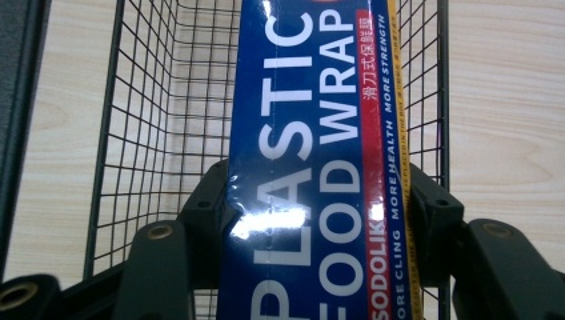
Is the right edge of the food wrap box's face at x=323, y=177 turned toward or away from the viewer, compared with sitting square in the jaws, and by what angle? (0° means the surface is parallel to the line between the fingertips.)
4 degrees toward the viewer
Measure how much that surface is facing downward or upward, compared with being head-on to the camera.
11 degrees upward
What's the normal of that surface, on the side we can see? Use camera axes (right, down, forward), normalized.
(-0.08, -0.25, -0.96)
